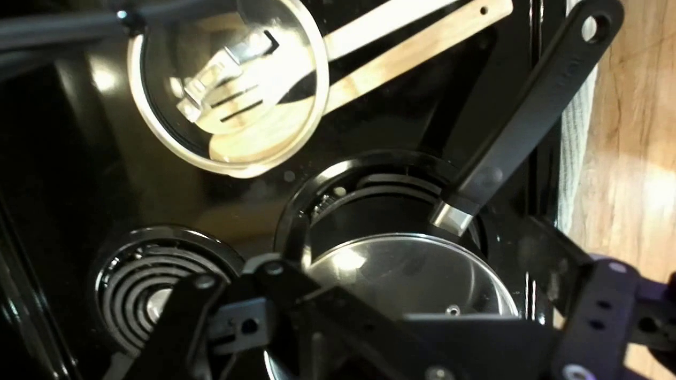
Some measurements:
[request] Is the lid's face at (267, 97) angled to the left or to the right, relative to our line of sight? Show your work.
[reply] Normal (right, down, forward): x=-0.08, y=0.27, z=-0.96
Result: Left
